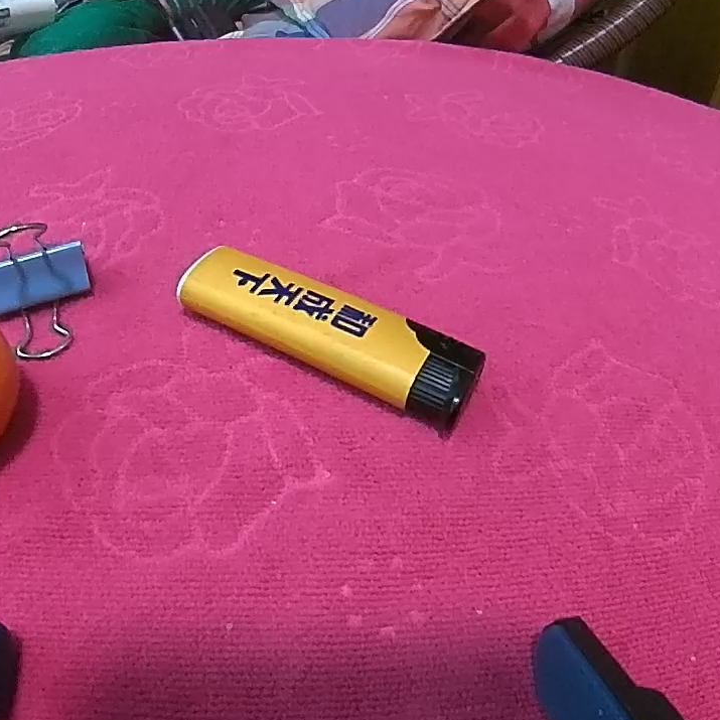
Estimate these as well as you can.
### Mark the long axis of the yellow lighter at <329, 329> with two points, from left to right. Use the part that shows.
<187, 264> and <468, 398>

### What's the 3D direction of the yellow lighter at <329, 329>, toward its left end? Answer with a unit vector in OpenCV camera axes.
(-0.86, -0.43, 0.27)

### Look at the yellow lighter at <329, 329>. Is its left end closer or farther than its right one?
Farther

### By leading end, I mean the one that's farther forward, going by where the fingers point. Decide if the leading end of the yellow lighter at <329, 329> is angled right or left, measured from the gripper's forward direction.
Left

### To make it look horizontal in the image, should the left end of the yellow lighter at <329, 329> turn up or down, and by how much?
Turn it 25 degrees down

